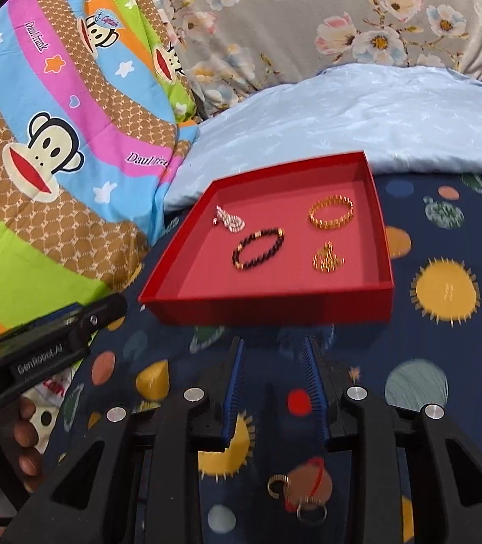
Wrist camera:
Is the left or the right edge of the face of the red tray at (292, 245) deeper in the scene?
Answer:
Left.
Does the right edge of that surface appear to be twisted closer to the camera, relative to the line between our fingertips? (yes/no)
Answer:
Yes.
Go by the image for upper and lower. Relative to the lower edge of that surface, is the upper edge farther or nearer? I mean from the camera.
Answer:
Farther.
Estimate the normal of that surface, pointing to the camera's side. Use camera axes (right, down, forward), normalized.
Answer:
x=-0.39, y=-0.65, z=-0.65
